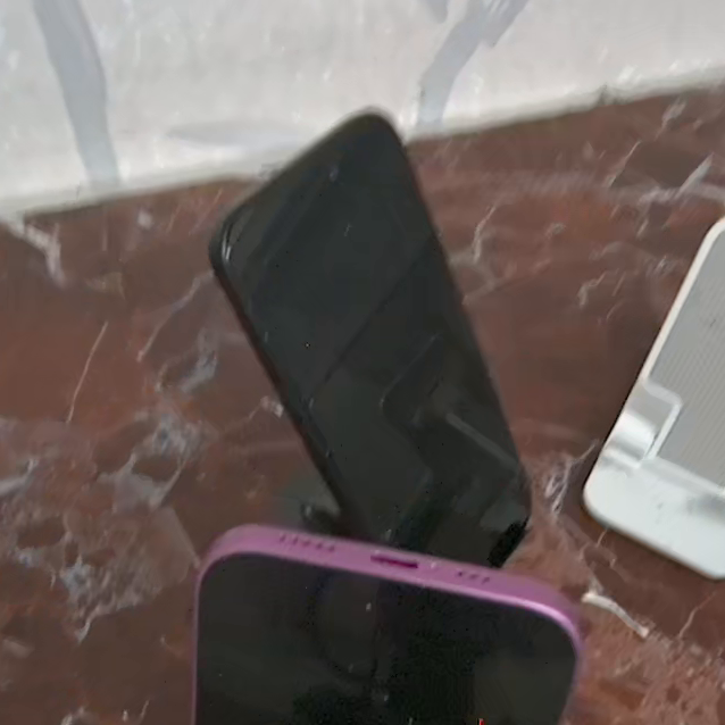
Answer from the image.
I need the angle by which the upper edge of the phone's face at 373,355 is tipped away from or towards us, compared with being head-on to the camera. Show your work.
Normal (right, down, forward): [0.66, 0.05, -0.75]
Result: 3° towards us

